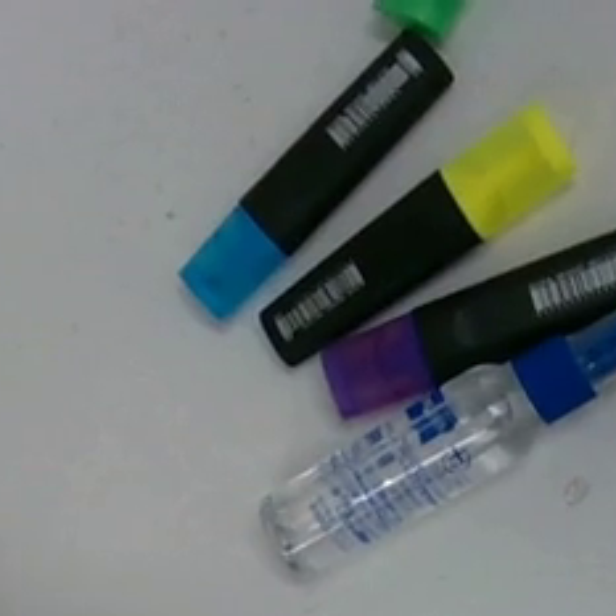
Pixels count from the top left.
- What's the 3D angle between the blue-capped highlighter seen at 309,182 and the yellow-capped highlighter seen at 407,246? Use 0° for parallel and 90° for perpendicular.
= 13 degrees
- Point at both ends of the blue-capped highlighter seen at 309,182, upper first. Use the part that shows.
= 434,49 and 198,301
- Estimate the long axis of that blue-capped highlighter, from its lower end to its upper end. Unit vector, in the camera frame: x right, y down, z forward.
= (0.71, -0.69, -0.13)
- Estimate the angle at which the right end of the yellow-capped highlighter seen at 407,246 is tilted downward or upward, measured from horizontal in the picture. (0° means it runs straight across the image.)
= upward by 35 degrees
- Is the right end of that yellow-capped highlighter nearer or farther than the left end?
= nearer
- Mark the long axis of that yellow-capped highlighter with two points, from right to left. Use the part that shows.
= 562,139 and 269,340
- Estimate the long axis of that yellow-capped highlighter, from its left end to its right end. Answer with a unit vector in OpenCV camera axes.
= (0.80, -0.53, -0.26)
